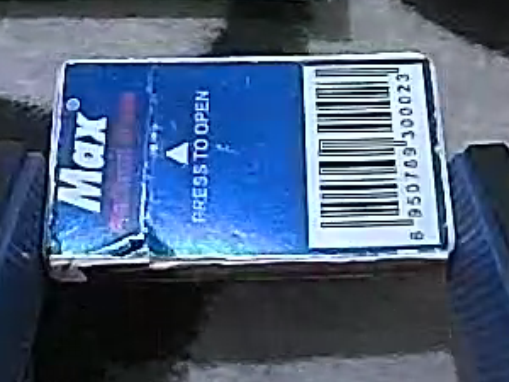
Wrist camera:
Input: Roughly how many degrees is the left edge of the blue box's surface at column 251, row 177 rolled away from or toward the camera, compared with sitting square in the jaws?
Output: away from the camera by 2°
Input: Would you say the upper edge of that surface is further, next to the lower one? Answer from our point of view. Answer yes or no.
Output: yes
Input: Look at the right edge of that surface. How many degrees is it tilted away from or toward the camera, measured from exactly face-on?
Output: toward the camera by 1°
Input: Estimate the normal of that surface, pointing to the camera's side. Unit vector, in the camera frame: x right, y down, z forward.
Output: x=-0.01, y=-0.42, z=-0.91
